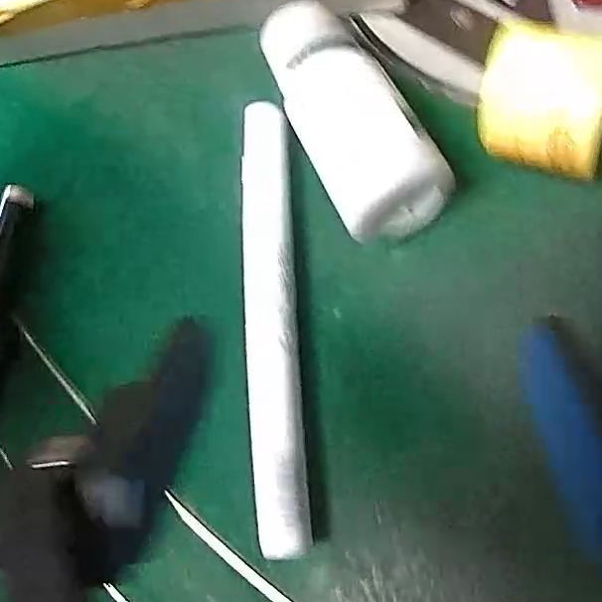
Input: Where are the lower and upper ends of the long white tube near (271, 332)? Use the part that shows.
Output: (291, 559) and (261, 102)
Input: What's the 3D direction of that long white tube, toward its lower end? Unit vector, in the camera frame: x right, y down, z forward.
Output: [0.07, 0.96, -0.26]
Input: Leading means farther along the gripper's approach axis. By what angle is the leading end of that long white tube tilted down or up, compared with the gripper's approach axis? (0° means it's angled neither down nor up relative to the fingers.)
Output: up by 48 degrees
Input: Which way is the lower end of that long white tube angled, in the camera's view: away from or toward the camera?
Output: toward
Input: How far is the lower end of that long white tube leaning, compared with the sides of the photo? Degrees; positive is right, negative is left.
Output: 4
